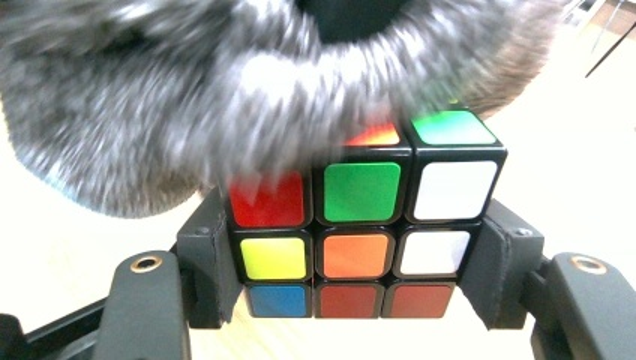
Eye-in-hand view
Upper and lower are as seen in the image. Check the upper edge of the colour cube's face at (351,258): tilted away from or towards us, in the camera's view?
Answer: towards
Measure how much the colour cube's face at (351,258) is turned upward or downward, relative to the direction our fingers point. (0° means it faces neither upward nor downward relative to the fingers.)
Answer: down by 14°
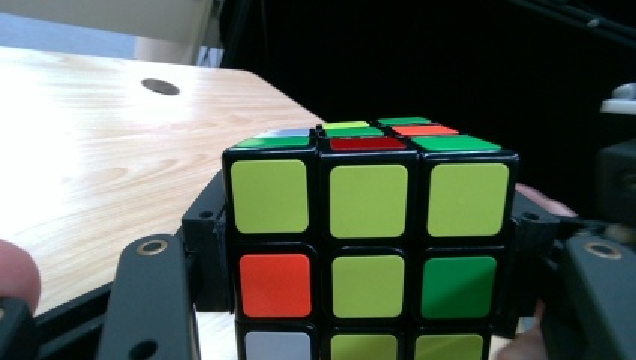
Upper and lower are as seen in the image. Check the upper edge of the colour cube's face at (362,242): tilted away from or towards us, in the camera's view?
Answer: towards
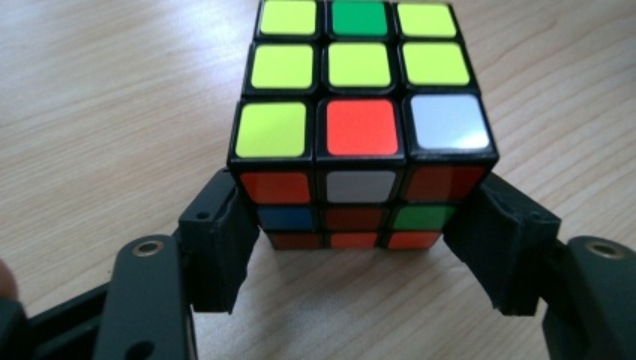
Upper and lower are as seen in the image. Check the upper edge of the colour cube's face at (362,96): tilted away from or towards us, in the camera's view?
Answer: away
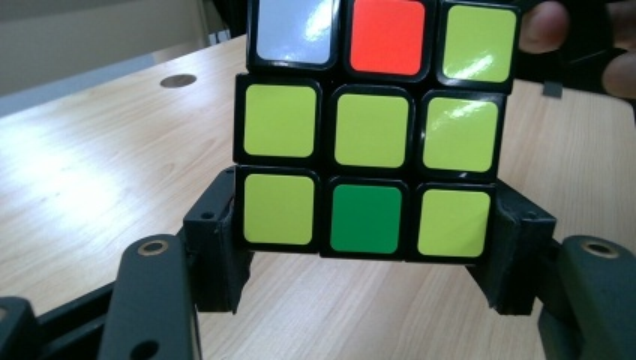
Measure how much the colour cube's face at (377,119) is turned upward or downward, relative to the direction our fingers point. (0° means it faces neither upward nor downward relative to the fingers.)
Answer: up by 9°
